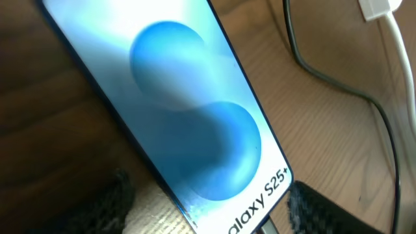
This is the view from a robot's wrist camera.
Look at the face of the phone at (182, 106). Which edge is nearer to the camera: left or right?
The left edge
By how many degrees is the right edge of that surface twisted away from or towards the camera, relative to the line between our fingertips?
29 degrees away from the camera
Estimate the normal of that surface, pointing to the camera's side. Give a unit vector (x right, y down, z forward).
x=0.48, y=-0.03, z=-0.88
